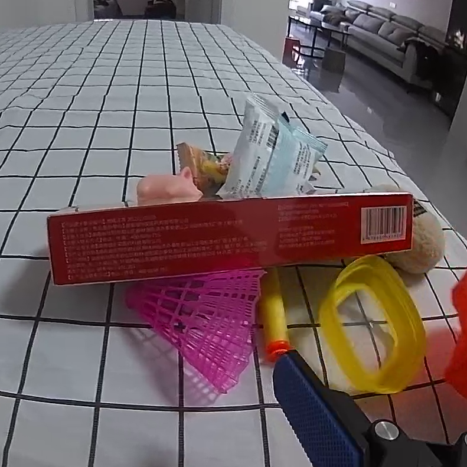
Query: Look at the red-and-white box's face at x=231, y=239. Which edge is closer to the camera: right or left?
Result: Left.
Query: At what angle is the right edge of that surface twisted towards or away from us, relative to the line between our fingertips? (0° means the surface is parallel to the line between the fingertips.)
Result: 1 degree towards.
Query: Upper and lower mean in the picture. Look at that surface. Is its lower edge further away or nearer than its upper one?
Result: Further away.
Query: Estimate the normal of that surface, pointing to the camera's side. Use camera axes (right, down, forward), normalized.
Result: (0.28, 0.13, -0.95)
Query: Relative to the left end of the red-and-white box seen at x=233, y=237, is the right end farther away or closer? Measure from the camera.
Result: Farther away.
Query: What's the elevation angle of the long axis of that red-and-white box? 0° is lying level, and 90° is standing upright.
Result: 3 degrees.
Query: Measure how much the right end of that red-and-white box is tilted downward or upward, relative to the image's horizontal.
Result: 5 degrees up.
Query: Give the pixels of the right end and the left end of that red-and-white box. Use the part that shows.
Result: x=414, y=221 and x=49, y=255
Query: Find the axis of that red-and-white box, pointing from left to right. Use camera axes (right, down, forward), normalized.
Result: (0.96, -0.09, 0.27)
